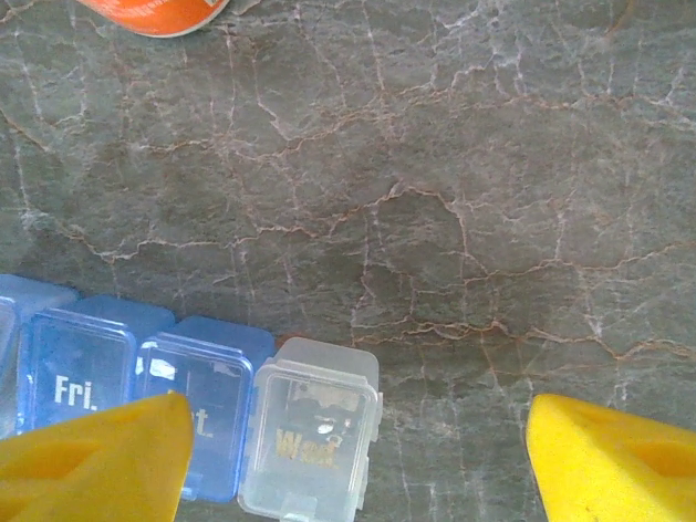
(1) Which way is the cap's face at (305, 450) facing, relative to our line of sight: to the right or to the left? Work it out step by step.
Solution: Normal (right, down, forward): (-0.08, 0.15, -0.99)
Result: Left.
